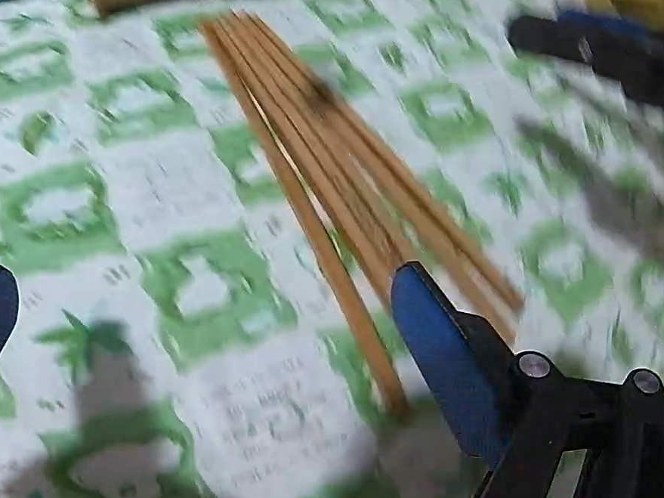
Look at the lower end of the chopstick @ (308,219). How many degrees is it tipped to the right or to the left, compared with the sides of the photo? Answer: 27° right.
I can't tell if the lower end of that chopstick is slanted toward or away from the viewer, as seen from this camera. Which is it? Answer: Toward.
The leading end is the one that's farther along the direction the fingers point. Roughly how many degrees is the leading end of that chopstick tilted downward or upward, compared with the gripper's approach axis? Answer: 32° up.
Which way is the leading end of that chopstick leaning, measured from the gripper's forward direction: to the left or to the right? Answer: Left.
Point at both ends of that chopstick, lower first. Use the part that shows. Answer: (404,415) and (204,24)
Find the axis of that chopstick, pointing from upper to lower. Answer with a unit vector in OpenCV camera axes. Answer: (0.43, 0.83, -0.36)
